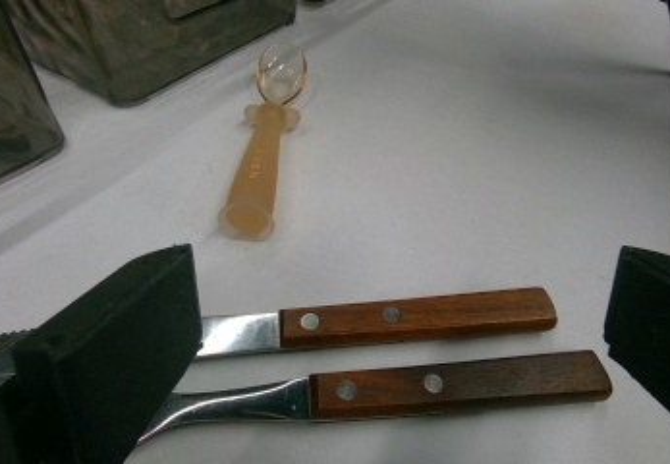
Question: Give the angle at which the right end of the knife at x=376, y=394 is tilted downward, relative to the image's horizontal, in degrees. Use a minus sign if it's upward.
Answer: -5

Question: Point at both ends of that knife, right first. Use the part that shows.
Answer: x=608, y=373 and x=142, y=413

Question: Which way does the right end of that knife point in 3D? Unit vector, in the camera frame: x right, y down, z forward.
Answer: (1.00, -0.04, 0.06)

